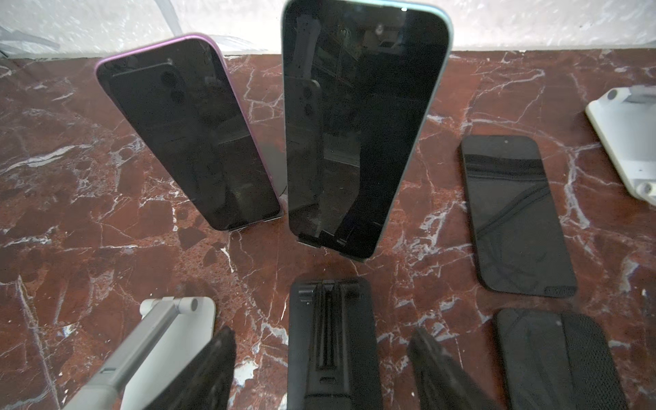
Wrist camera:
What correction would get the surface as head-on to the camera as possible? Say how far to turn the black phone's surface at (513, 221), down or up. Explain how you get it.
Normal (right, down, forward): (-0.08, -0.39, -0.92)
Result: Turn it 23° down.
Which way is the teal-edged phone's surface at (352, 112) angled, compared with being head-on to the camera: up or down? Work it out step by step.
Normal (right, down, forward): (-0.30, 0.64, -0.71)
Result: Down.
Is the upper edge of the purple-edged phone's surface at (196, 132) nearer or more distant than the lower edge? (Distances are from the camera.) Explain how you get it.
Normal (right, down, forward): (0.23, 0.70, -0.68)
Result: Nearer.
